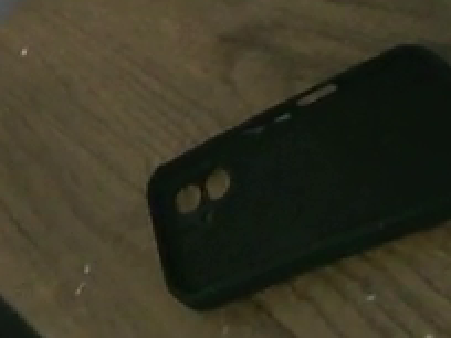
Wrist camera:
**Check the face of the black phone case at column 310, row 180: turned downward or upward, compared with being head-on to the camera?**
Upward.

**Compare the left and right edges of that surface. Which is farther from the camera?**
The left edge.

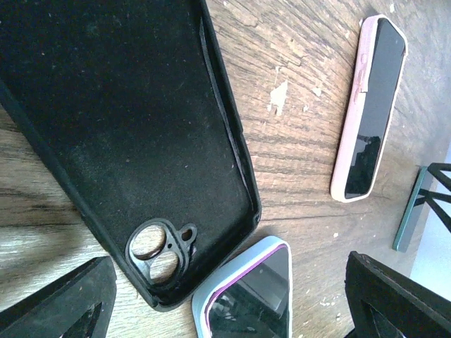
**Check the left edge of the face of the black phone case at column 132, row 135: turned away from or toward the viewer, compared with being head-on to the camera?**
Toward the viewer.

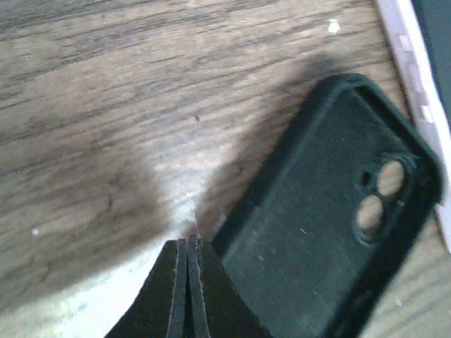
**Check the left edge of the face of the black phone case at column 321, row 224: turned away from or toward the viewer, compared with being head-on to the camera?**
Toward the viewer.

